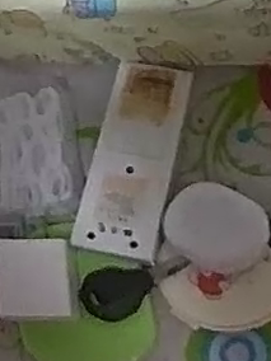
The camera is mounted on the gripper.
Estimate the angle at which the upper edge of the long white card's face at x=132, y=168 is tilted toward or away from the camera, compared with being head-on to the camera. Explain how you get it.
Normal (right, down, forward): (-0.14, -0.33, -0.94)
Result: 20° away

